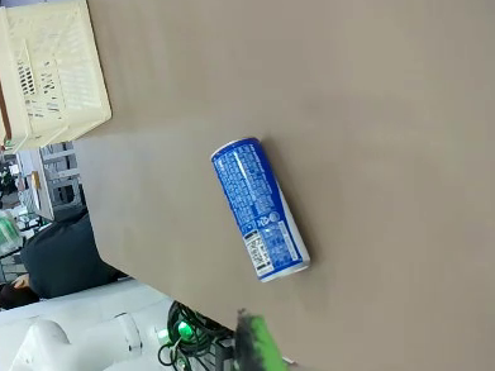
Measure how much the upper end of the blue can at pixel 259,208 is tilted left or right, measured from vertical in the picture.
21° left.
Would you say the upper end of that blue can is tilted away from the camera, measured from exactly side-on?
Yes.
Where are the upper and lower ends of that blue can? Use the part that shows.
232,141 and 284,276
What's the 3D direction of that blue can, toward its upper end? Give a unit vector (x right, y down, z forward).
x=-0.36, y=-0.90, z=0.24
